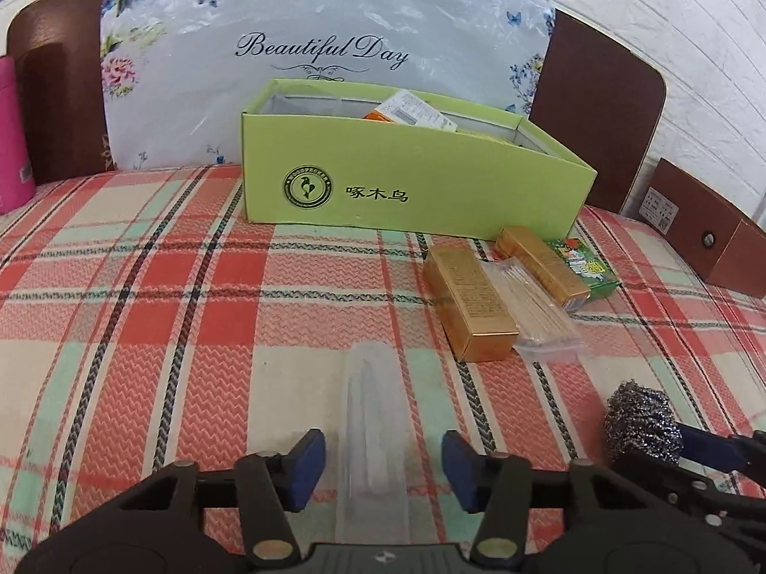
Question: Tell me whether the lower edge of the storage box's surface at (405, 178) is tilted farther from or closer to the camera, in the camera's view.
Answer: farther from the camera

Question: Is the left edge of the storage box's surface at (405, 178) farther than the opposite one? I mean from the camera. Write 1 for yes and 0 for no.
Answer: 0

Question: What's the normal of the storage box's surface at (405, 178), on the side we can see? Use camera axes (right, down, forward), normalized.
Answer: (0.11, 0.66, -0.74)

